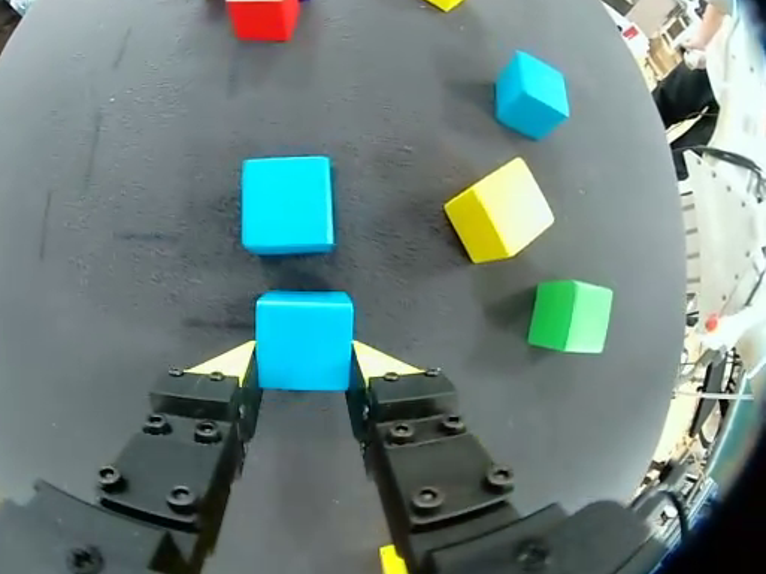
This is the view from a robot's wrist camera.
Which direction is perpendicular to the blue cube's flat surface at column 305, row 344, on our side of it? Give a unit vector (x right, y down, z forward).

x=0.22, y=0.06, z=-0.97

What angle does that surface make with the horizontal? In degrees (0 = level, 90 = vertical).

3°

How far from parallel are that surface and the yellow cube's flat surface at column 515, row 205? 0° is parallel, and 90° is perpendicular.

4°

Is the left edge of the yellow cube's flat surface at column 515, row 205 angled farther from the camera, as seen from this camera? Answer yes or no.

No

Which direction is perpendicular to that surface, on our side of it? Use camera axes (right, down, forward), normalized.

x=0.19, y=0.00, z=-0.98

